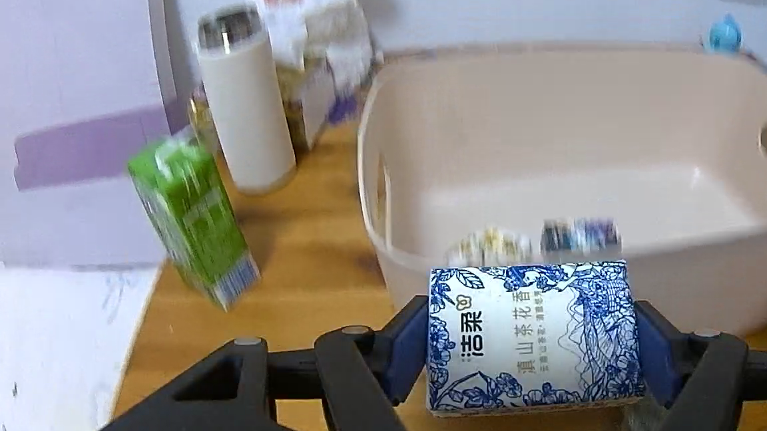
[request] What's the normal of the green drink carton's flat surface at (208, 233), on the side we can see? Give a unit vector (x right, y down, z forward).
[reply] (0.79, 0.29, -0.54)
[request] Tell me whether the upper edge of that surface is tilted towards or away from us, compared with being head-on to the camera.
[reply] Towards us
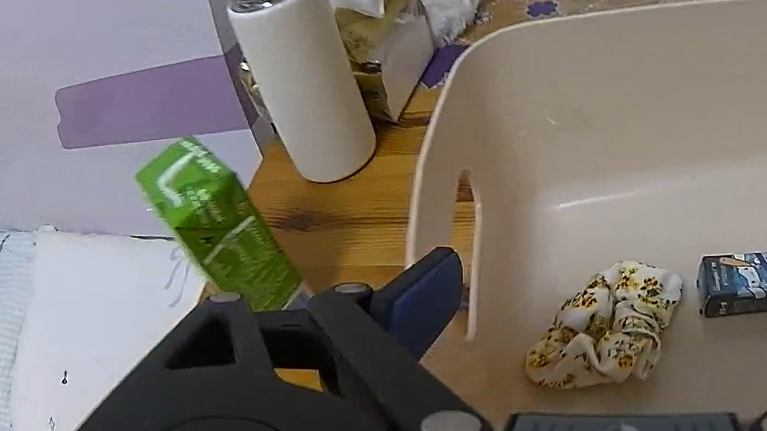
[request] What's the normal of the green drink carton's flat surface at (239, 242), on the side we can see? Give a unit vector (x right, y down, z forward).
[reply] (0.66, 0.35, -0.67)
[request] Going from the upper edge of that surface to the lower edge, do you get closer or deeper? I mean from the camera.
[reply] Deeper
